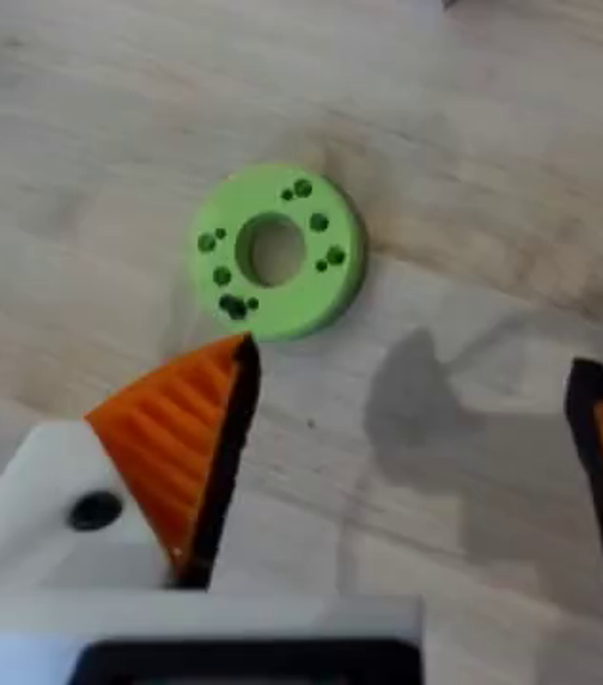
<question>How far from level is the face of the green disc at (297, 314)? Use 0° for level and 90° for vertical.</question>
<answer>1°.</answer>
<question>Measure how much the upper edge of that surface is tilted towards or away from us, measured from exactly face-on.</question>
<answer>3° away from us.</answer>
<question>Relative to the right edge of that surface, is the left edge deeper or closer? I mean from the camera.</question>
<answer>Deeper.</answer>
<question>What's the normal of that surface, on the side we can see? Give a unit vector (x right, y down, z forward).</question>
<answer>(-0.31, -0.02, -0.95)</answer>
